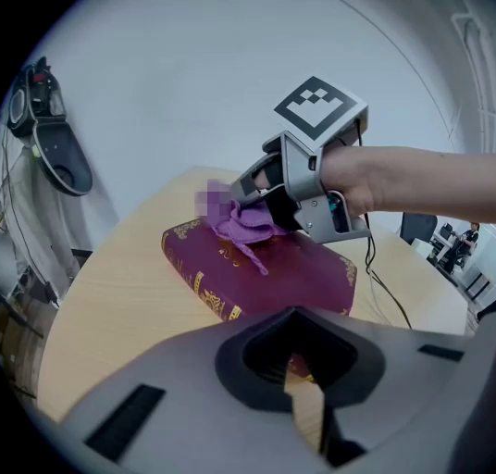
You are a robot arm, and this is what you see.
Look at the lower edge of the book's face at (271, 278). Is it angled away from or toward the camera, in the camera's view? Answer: toward
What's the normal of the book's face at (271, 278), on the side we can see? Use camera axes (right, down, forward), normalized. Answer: [0.05, -0.80, -0.60]
